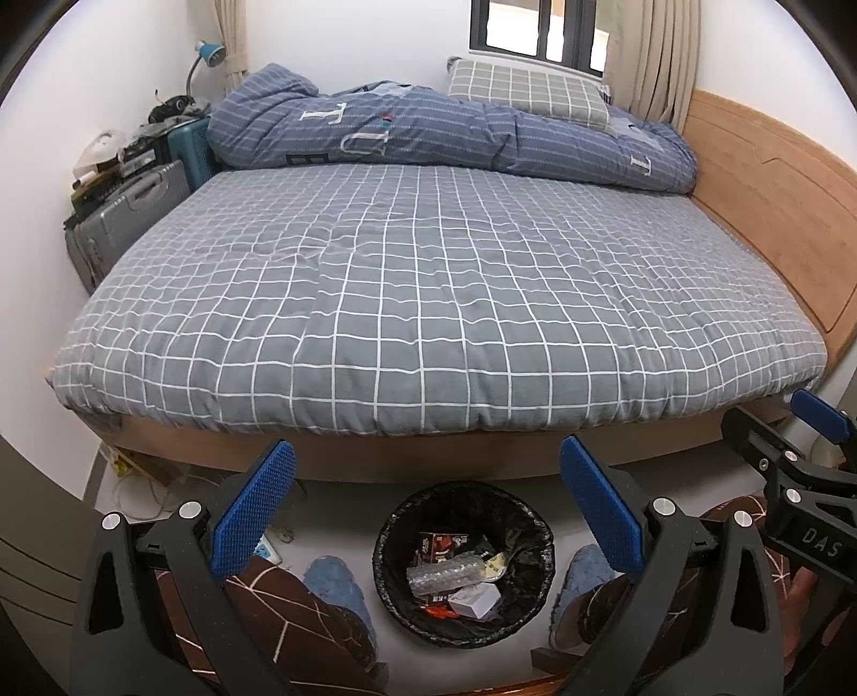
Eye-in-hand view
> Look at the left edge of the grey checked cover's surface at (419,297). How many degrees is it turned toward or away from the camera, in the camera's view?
Toward the camera by 3°.
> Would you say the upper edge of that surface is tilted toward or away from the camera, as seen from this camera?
Away from the camera.
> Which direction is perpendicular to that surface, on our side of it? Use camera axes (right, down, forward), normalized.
(0.05, -0.70, -0.71)
